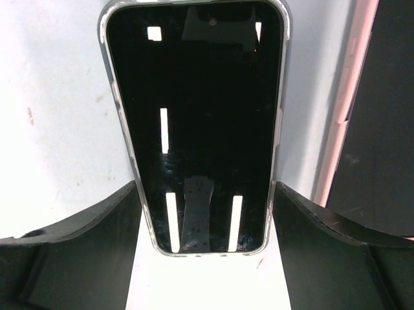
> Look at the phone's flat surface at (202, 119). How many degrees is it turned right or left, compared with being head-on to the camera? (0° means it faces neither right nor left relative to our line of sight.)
Left by 1°.
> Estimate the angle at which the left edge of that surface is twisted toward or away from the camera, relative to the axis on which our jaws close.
Toward by 1°.
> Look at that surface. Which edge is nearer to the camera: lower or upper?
Upper.
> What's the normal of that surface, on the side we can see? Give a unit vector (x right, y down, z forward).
x=0.01, y=0.48, z=-0.88
